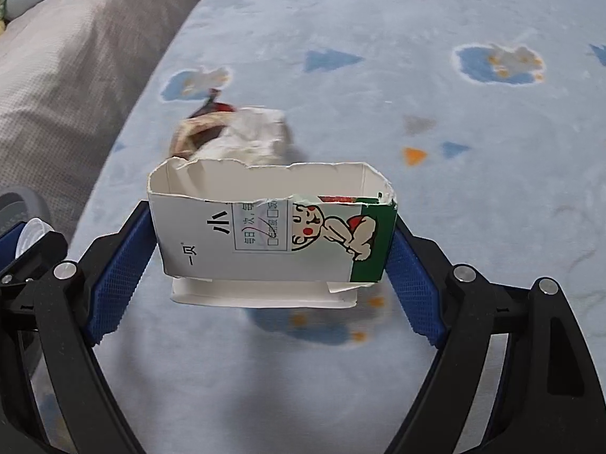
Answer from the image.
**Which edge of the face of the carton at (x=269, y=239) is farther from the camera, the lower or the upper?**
the lower edge

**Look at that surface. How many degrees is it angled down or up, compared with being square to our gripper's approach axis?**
0 degrees

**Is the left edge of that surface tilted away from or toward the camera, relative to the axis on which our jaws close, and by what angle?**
away from the camera by 7 degrees

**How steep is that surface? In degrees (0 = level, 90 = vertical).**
57 degrees

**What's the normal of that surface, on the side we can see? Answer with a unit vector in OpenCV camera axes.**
[-0.02, 0.56, -0.83]

